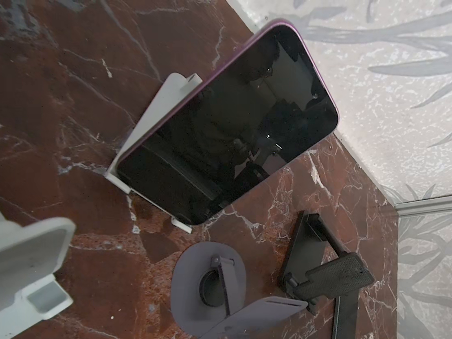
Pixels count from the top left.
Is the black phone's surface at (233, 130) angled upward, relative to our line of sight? no
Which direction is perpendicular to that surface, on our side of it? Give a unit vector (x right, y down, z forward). x=-0.02, y=0.57, z=-0.82
